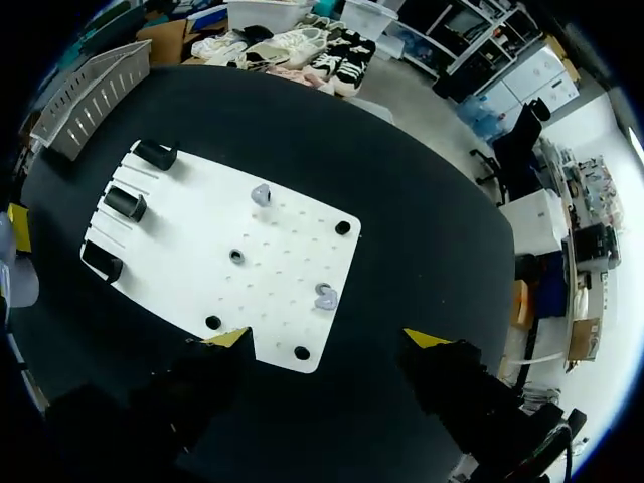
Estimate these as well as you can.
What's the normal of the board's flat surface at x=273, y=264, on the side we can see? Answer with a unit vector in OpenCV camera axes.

(0.26, -0.23, -0.94)

